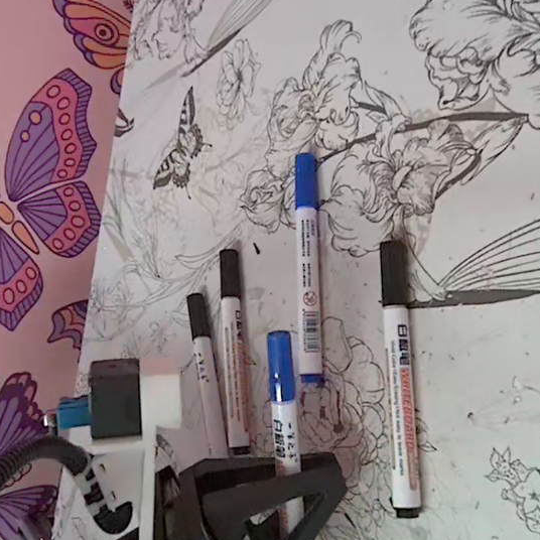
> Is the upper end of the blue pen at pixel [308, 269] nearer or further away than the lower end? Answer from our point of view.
Further away
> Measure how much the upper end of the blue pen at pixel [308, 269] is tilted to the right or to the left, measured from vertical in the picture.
Left by 2 degrees
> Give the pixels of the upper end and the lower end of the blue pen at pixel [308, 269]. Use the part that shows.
[304, 152] and [312, 384]
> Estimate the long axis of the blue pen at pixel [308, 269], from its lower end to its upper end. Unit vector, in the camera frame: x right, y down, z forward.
x=-0.02, y=-0.98, z=0.18
